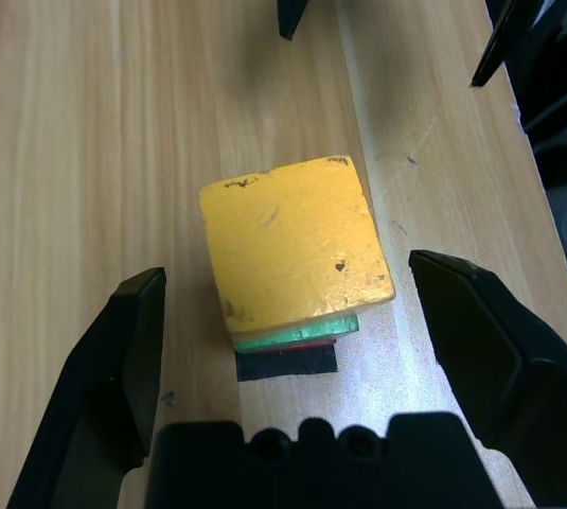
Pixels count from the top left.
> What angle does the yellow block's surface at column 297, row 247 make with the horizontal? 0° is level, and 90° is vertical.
1°
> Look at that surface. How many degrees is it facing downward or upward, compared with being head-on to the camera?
up by 17°
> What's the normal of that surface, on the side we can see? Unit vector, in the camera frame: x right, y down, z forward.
[0.03, -0.28, -0.96]
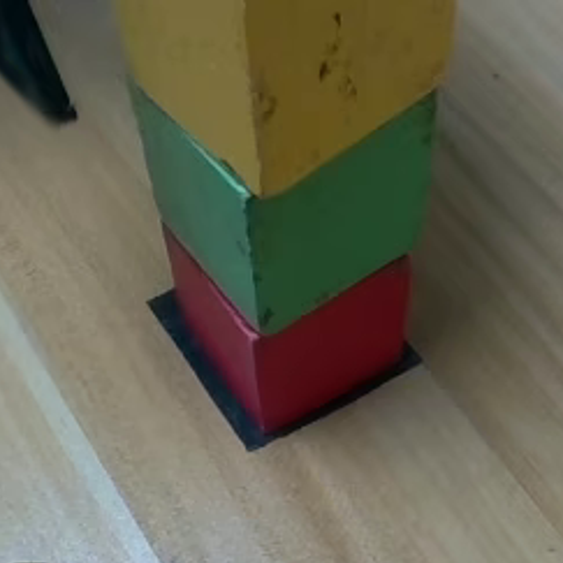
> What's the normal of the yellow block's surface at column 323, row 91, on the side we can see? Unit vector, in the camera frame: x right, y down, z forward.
[0.53, 0.63, -0.57]
